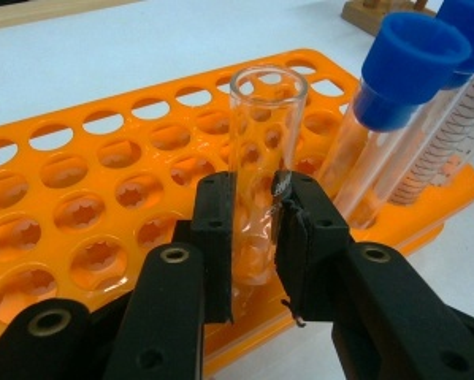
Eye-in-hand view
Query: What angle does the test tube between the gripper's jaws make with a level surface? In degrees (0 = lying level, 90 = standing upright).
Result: 80 deg
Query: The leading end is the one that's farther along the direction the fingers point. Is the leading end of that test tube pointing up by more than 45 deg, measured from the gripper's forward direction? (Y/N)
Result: N
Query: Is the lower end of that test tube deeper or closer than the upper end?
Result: Deeper
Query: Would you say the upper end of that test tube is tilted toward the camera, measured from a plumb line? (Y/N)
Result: N
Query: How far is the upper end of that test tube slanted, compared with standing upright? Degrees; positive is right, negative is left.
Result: -4
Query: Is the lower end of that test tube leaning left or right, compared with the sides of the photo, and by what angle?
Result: Left by 8 deg
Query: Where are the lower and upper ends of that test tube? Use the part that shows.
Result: x=247, y=284 and x=276, y=65
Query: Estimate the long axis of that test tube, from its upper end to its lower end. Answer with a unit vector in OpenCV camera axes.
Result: x=-0.06, y=0.75, z=0.65
